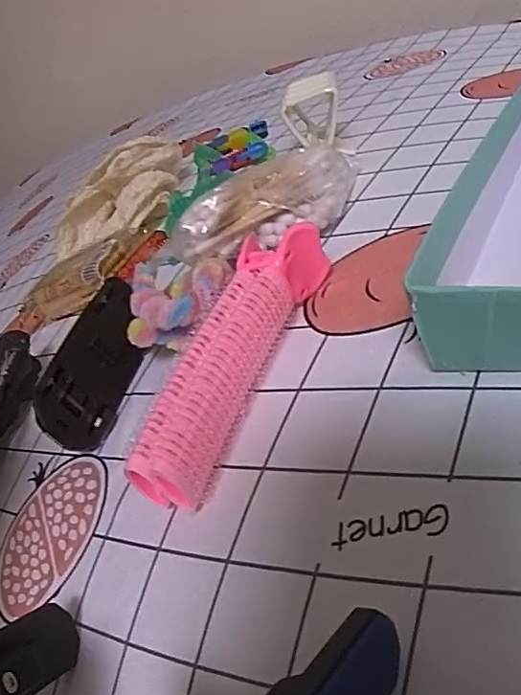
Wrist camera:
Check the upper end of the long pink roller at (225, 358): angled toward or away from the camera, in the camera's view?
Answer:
away
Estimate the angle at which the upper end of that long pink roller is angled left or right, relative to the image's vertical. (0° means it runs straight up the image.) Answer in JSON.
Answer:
{"direction": "right", "degrees": 29}
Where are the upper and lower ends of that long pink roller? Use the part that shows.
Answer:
(311, 223) and (155, 502)
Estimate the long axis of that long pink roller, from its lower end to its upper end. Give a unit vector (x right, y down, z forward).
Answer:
x=0.41, y=-0.70, z=0.58
